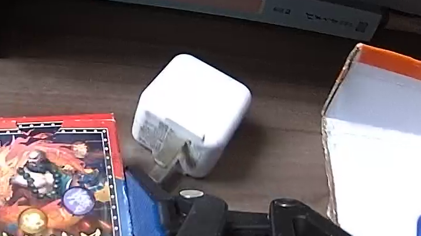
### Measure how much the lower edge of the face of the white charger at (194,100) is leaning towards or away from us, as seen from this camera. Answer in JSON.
{"direction": "towards", "degrees": 40}

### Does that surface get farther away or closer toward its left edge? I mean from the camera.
closer

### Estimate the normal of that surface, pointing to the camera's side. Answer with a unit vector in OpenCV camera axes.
[0.27, -0.60, -0.75]

